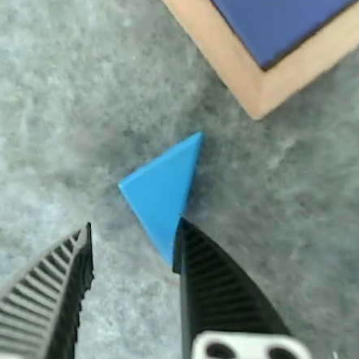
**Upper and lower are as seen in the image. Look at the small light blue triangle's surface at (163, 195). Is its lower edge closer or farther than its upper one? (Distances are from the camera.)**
farther

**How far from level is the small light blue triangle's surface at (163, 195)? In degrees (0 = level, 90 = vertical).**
5 degrees

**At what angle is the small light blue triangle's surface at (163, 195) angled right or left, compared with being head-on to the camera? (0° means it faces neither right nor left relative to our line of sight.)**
0 degrees

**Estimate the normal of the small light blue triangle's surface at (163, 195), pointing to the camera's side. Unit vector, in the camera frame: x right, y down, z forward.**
[0.04, 0.20, -0.98]

